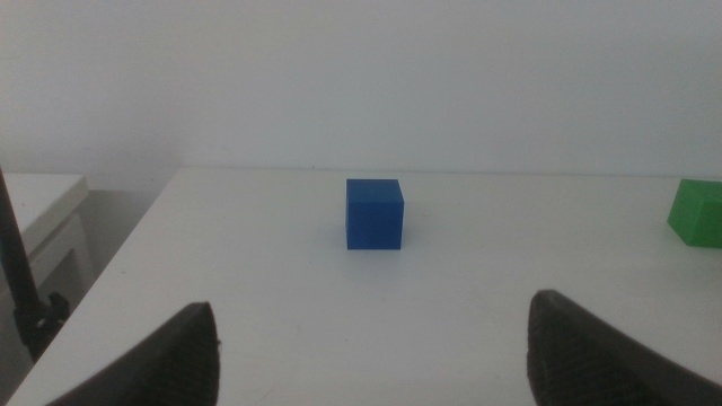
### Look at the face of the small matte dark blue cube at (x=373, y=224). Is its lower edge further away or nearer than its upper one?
Further away.

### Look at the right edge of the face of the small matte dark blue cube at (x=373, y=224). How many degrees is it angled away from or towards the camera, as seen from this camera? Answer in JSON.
{"direction": "away", "degrees": 5}

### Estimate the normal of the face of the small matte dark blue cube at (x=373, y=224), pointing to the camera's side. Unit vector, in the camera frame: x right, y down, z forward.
[0.05, 0.52, -0.85]

